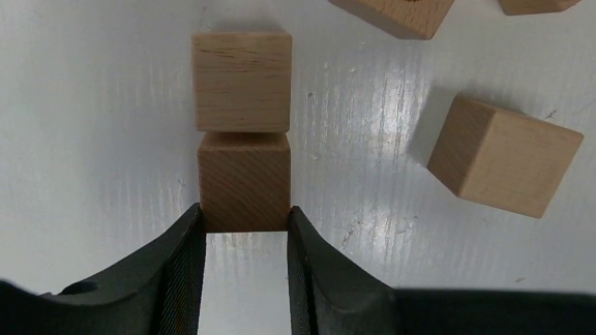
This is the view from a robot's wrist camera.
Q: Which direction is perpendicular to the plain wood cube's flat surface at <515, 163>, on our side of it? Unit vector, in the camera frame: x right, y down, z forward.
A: x=0.03, y=0.32, z=-0.95
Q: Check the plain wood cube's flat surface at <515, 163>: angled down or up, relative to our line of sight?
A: Down
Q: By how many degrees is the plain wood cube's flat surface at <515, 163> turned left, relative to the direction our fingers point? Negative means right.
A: 2
